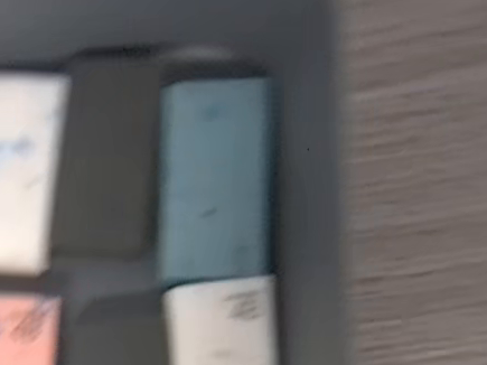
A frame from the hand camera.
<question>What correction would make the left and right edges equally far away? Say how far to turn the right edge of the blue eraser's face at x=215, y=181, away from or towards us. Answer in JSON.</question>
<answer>{"turn": "towards", "degrees": 8}</answer>
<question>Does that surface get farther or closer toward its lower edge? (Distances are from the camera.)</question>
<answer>Closer</answer>
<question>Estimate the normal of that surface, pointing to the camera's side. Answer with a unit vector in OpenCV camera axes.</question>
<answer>(0.16, -0.31, -0.94)</answer>
